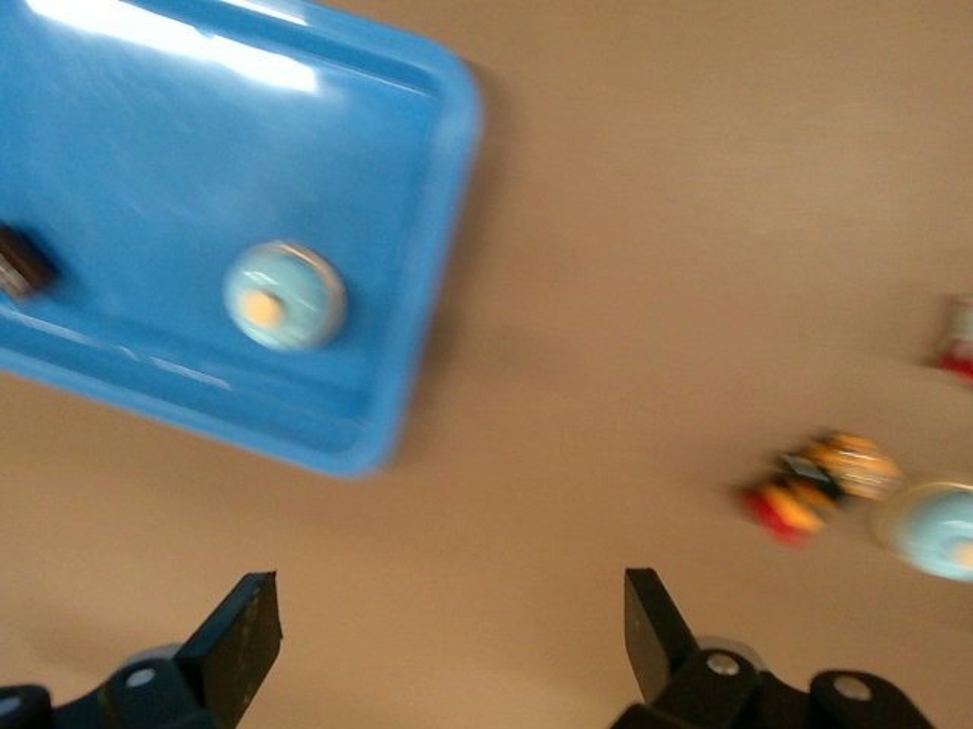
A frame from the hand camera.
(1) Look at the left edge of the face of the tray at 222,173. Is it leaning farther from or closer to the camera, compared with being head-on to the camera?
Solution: Farther.
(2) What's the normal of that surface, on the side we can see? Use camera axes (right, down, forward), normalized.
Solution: x=-0.12, y=0.32, z=-0.94
